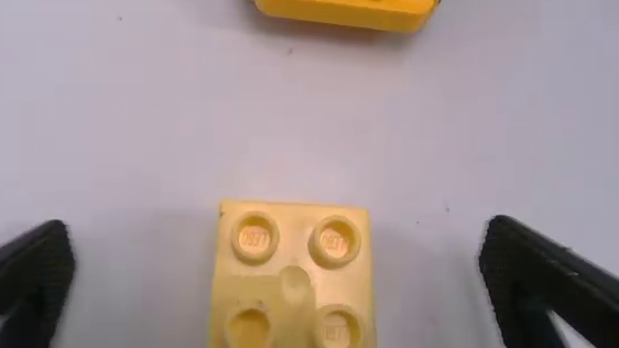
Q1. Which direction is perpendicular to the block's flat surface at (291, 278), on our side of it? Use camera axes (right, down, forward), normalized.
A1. x=0.15, y=-0.29, z=-0.95

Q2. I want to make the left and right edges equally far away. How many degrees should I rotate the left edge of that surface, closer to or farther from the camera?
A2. Turn it farther from the camera by 6 degrees.

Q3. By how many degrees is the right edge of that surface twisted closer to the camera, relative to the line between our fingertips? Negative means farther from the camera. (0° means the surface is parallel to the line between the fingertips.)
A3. -5

